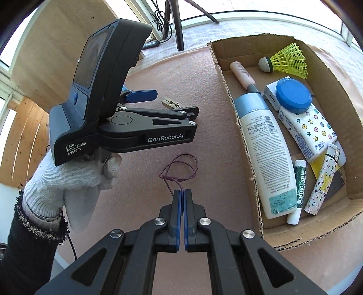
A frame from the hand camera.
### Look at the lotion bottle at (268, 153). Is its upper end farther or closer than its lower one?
farther

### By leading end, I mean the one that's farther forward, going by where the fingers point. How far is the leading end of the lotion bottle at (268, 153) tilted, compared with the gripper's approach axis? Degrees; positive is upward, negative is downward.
57

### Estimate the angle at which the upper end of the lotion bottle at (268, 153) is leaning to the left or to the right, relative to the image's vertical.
to the left by 16°

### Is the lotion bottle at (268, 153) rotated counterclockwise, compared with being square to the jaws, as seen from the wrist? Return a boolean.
true

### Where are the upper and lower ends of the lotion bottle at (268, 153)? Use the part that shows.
(245, 93) and (281, 216)

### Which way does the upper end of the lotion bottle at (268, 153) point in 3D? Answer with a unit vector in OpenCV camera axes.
(-0.13, -0.92, 0.37)

